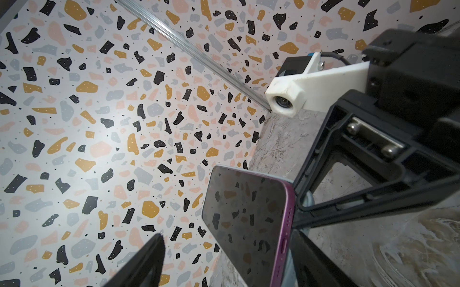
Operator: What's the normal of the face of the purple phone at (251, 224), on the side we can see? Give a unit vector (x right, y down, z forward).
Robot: (-0.86, -0.27, -0.44)
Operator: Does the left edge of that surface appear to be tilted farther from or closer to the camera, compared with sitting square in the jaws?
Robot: Farther.
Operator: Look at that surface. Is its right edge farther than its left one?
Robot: No.
